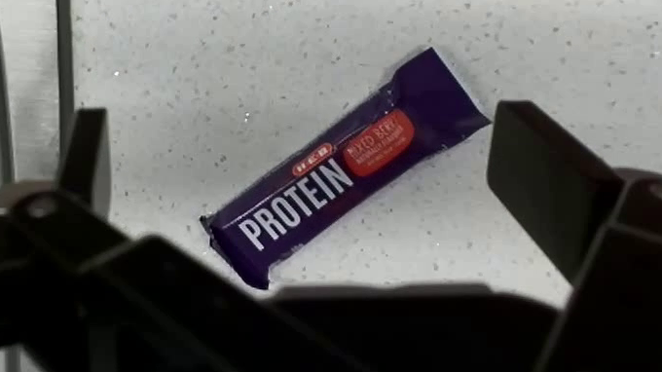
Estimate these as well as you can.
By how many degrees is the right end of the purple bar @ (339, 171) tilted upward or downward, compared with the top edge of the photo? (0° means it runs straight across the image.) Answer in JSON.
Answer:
{"direction": "up", "degrees": 37}
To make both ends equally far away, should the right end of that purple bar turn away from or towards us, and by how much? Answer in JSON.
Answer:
{"turn": "away", "degrees": 6}
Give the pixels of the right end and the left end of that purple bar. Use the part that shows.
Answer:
(460, 78) and (222, 260)
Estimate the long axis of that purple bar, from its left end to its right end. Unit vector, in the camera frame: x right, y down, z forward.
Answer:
(0.78, -0.61, -0.11)
